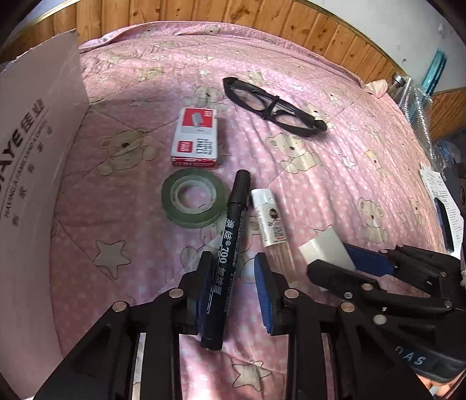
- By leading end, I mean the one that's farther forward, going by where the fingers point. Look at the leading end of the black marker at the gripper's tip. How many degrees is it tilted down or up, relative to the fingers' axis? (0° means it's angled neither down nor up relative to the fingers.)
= up by 44°
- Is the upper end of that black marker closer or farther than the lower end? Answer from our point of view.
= farther
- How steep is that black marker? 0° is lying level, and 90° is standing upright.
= 2°
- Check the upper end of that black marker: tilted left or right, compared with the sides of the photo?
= right
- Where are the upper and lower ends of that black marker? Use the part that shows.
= x=244, y=169 and x=209, y=349
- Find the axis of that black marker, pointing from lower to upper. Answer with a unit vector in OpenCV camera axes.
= x=0.17, y=-0.82, z=0.54
